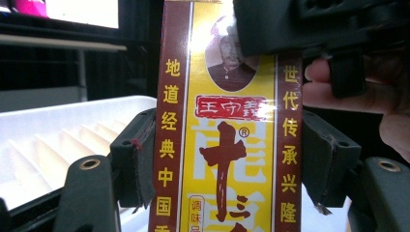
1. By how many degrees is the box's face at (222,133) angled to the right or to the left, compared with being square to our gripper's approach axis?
To the left by 1 deg
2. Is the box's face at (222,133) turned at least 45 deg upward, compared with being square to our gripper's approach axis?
No
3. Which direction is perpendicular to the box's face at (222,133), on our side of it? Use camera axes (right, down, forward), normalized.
x=-0.02, y=-0.10, z=-1.00
